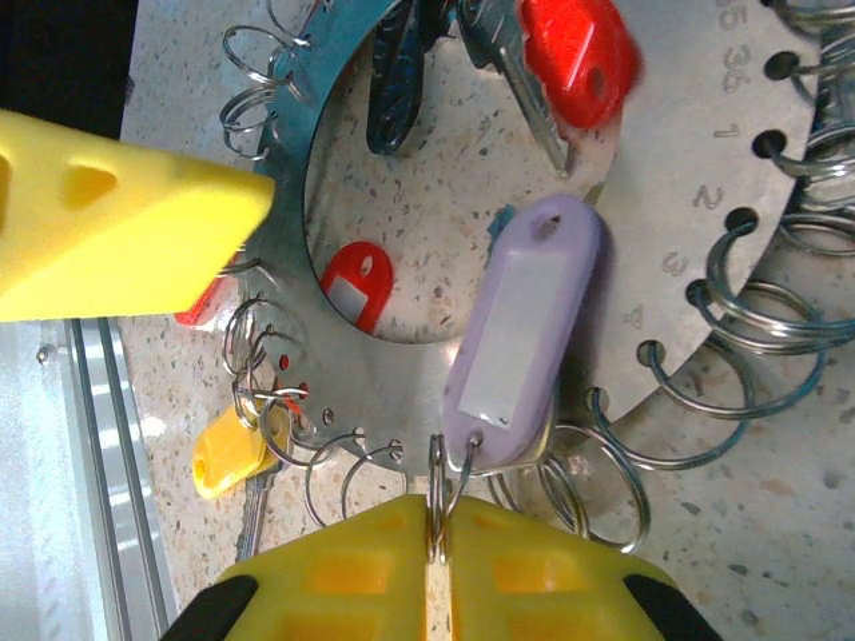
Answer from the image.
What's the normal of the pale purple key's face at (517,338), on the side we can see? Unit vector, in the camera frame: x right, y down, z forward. [-0.59, -0.22, -0.78]
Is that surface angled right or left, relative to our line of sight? Left
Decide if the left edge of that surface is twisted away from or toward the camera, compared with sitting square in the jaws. Away
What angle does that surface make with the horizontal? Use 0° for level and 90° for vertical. 6 deg
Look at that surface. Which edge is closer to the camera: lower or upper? Lower
